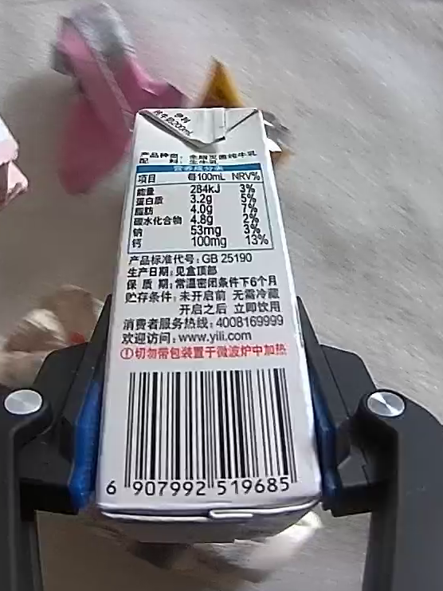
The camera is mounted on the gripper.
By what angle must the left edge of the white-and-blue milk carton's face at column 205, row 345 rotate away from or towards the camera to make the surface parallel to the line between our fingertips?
Turn it 2 deg towards the camera

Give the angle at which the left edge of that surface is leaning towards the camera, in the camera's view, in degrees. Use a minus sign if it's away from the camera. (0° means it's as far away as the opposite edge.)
-2

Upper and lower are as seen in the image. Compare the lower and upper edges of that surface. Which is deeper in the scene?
Upper

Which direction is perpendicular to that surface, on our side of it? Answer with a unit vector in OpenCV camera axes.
x=0.00, y=-0.56, z=-0.83

